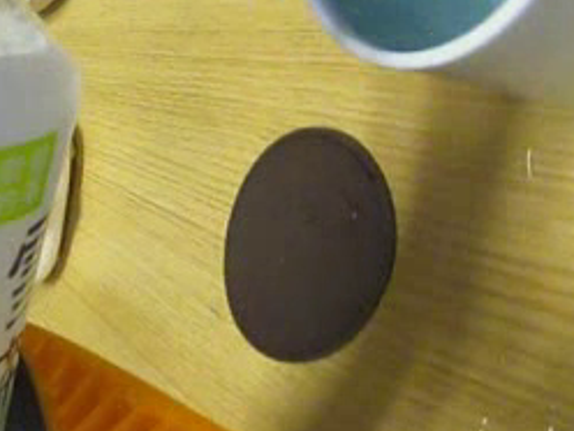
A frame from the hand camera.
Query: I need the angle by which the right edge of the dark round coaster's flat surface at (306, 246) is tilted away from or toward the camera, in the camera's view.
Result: Toward by 48 deg
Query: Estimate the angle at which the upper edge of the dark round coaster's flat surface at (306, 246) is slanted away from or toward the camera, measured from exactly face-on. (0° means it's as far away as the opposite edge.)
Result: Away by 2 deg
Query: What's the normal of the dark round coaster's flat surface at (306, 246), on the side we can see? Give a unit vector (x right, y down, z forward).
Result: x=-0.76, y=-0.04, z=-0.65
